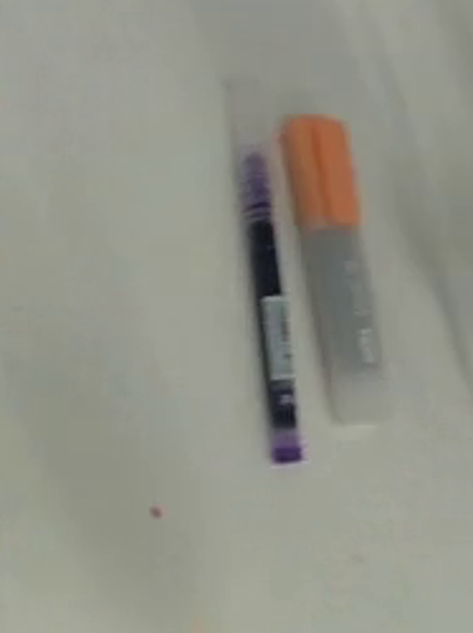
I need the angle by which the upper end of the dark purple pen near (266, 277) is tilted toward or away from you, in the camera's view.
21° away.
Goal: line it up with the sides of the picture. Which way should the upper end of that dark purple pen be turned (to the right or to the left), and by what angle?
Turn it 6° right.
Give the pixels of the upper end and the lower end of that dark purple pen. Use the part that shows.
(245, 83) and (287, 462)
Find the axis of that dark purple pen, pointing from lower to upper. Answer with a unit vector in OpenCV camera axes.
x=-0.10, y=-0.94, z=0.31
